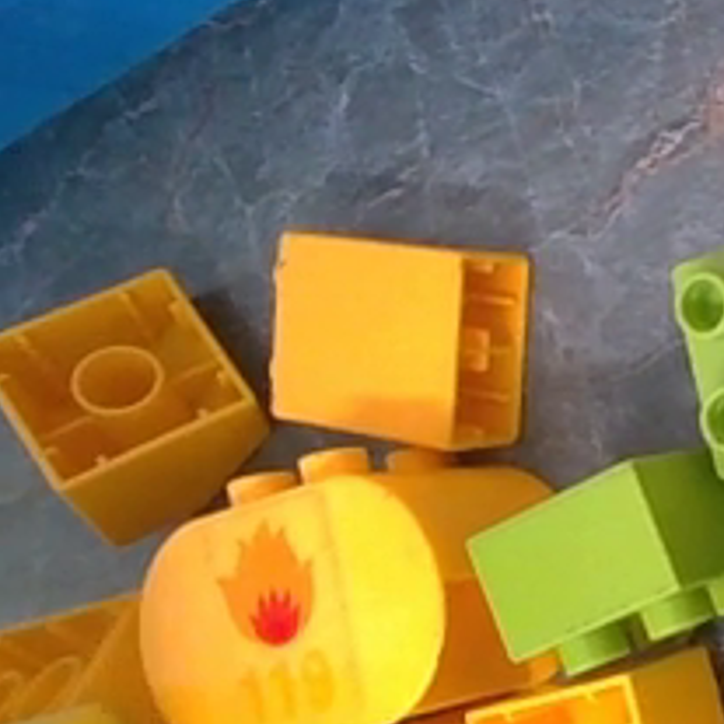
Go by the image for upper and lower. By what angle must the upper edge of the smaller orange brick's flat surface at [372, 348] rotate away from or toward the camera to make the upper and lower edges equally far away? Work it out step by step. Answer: Normal (right, down, forward): x=-0.74, y=0.03, z=-0.67
Result: turn it 2 deg away from the camera
